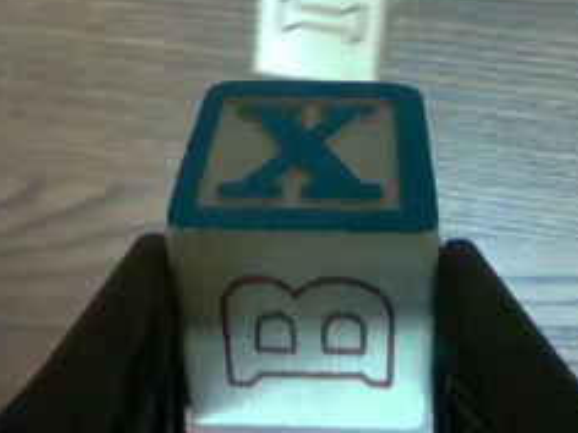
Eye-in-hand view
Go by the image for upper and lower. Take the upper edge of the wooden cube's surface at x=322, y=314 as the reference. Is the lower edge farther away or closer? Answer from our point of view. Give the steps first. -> Normal (right, down, forward): [-0.06, 0.53, -0.85]
Result: Farther away
